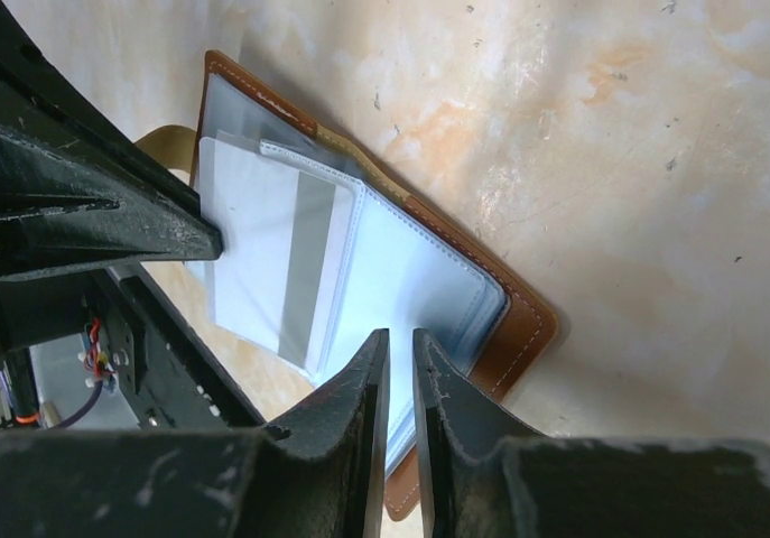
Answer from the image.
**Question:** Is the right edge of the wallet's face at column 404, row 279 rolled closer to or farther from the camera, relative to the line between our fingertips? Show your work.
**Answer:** Normal (right, down, forward): x=-0.63, y=0.21, z=-0.75
Line between the fingertips: x=1.00, y=0.01, z=-0.05
Result: closer

